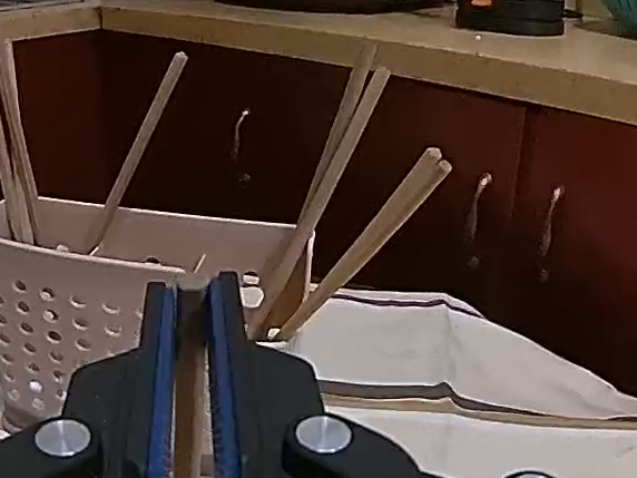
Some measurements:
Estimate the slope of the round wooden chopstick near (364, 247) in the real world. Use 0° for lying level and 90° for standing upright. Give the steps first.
Ends: lower (281, 335); upper (445, 155)
Axis, upper to lower (right, down, forward): (-0.49, 0.58, 0.65)
Up: (0.05, -0.90, -0.43)
Result: 56°
